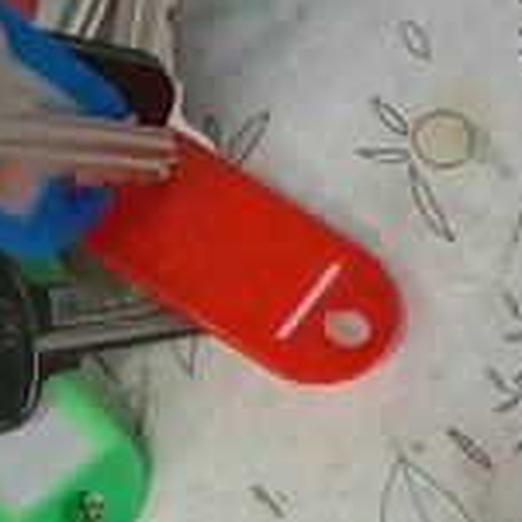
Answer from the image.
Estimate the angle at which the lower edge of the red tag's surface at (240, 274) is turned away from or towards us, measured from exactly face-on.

26° towards us

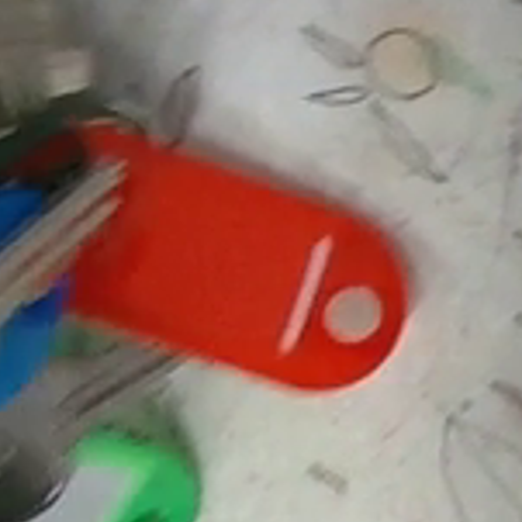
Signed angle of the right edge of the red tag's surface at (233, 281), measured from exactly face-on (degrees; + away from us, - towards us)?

-3

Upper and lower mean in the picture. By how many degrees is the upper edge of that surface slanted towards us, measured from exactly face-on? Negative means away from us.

-1

